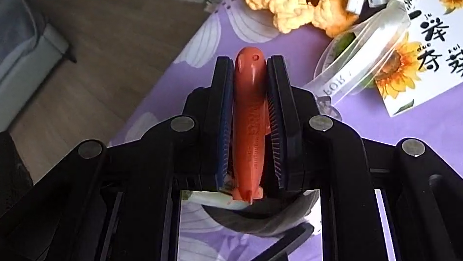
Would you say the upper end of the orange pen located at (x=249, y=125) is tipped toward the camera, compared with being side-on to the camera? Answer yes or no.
Yes
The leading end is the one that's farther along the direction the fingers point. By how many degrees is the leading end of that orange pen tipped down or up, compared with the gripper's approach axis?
69 degrees up
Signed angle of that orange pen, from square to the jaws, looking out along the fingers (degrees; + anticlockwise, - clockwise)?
-2
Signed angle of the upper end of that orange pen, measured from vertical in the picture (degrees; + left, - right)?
-2
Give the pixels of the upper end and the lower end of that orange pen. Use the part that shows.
(x=252, y=47) and (x=246, y=202)
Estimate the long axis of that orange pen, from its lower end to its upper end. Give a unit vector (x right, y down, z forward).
x=0.03, y=-0.93, z=-0.36
